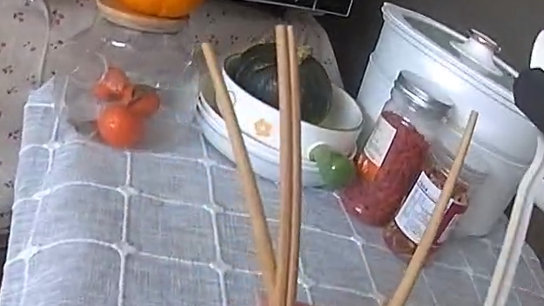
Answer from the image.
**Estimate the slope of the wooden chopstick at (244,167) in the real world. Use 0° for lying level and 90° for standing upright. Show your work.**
Ends: upper (205,43); lower (274,293)
Axis, lower to upper (right, down, forward): [-0.24, -0.97, -0.08]
Up: [0.34, -0.83, -0.44]
Result: 49°

